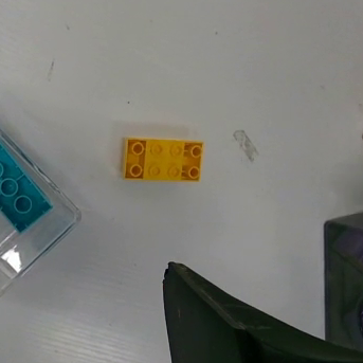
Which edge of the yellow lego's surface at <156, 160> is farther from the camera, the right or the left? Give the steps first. Normal (right, down, forward): x=0.42, y=0.09, z=-0.90
Result: The right edge.
